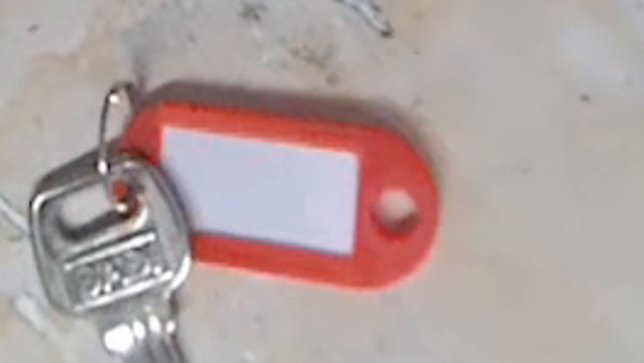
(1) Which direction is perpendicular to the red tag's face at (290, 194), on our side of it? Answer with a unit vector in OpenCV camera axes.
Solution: [-0.12, 0.12, -0.99]
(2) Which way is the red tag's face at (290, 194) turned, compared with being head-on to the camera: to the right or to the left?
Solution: left
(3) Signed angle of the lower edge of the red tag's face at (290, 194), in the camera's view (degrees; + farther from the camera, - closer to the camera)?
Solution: 7
